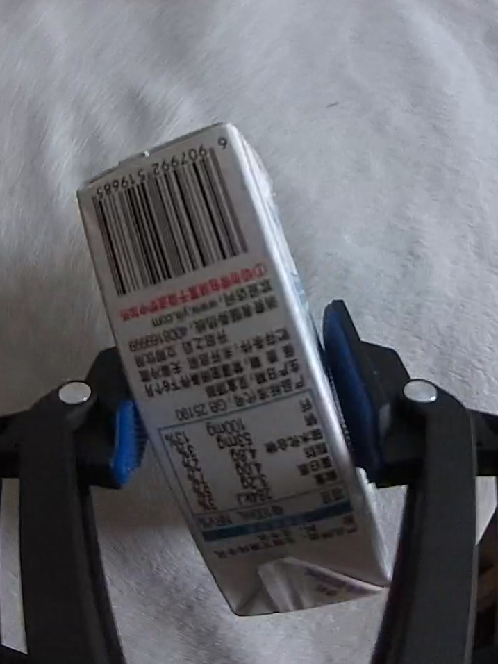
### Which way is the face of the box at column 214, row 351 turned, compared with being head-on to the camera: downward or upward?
down

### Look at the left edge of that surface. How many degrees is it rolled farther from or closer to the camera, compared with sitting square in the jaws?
6 deg farther

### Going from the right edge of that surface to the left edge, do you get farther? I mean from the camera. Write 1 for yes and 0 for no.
1

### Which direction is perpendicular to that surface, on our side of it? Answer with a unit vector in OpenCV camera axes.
x=-0.10, y=0.10, z=-0.99

